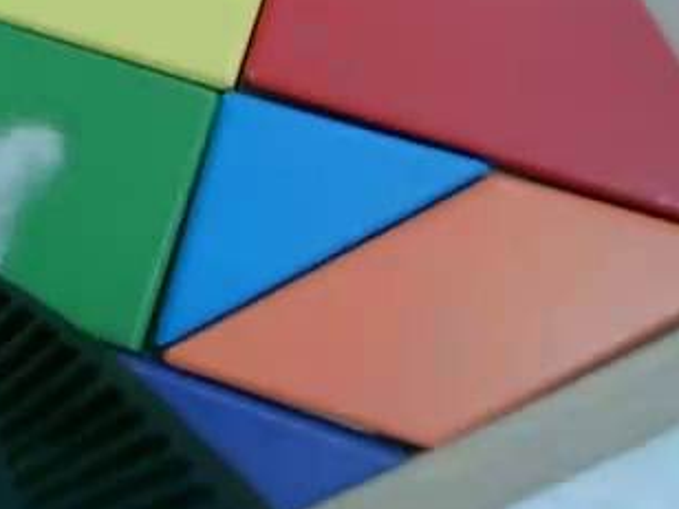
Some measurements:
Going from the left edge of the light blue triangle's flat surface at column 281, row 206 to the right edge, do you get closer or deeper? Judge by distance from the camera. Deeper
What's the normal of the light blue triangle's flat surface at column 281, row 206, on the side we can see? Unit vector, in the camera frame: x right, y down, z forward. (0.23, 0.02, -0.97)
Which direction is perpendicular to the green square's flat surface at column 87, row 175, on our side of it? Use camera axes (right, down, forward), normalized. (0.18, 0.02, -0.98)
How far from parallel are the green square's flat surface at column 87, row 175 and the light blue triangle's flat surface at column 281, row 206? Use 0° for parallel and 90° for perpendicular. 3 degrees
